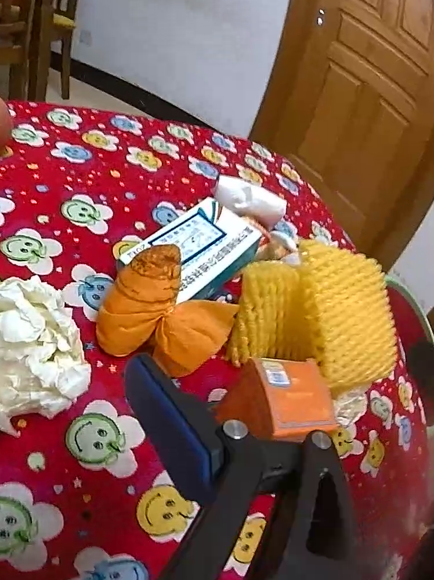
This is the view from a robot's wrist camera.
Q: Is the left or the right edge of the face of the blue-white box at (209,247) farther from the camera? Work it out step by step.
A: Normal (right, down, forward): x=0.22, y=-0.62, z=-0.75
Result: right
